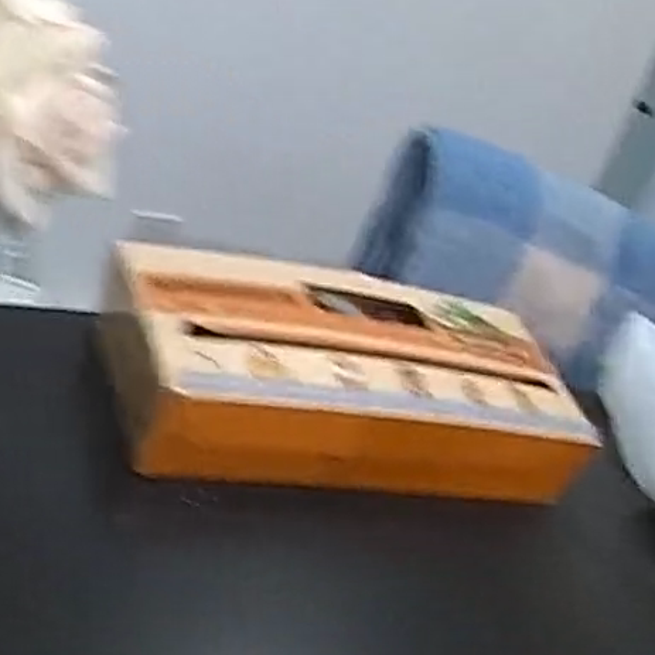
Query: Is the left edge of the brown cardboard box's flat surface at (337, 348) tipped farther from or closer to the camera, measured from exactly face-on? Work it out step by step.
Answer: Normal (right, down, forward): (0.41, -0.76, -0.51)
Result: closer
